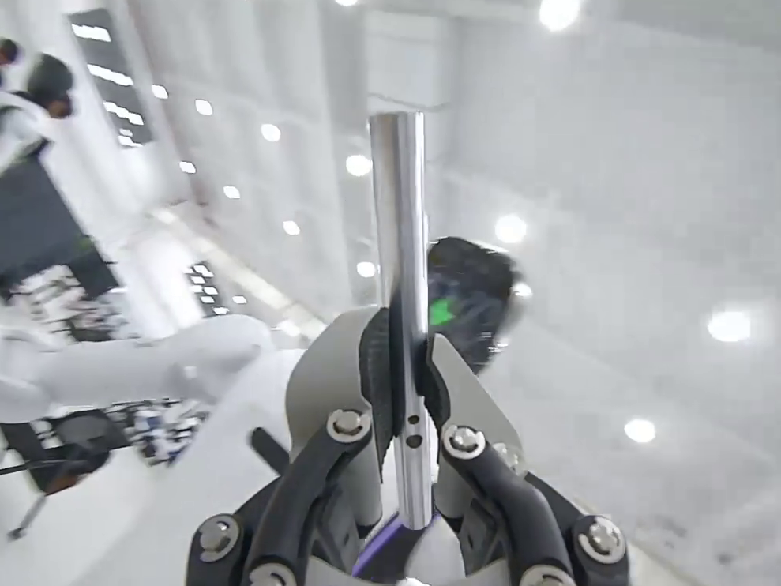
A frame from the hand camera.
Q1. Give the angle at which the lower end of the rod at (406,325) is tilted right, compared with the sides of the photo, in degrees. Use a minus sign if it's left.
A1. 3

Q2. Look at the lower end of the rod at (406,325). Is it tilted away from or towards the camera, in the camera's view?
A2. away

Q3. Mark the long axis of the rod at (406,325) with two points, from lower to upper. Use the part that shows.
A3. (415,529) and (396,112)

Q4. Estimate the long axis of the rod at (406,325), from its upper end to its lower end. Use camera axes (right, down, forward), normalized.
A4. [0.06, 0.97, 0.22]

